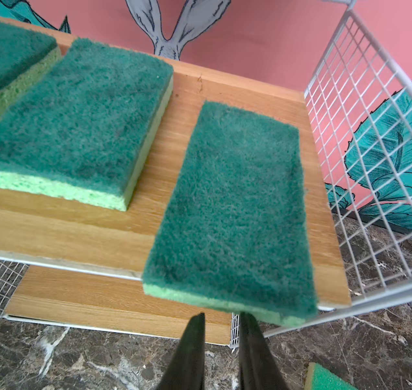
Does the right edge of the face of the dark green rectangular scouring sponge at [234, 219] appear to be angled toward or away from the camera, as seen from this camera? Away from the camera
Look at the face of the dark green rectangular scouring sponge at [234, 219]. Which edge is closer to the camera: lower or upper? The lower edge
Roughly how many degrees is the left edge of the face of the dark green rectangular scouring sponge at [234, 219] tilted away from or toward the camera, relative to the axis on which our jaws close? 10° toward the camera
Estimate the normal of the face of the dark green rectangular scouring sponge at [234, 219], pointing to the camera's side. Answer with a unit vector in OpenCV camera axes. x=0.12, y=-0.58, z=-0.80
